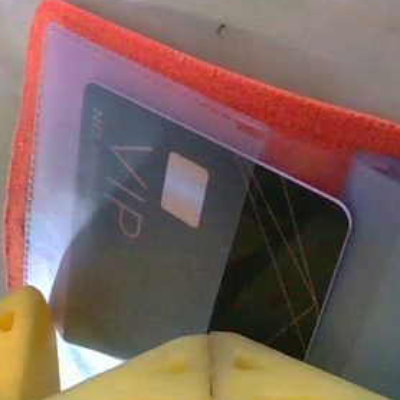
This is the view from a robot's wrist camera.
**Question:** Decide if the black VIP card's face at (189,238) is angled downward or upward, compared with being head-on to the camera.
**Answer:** down

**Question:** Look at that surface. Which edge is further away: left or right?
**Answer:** the left edge

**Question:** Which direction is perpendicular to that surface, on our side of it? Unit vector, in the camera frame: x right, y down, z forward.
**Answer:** (-0.59, 0.27, -0.76)

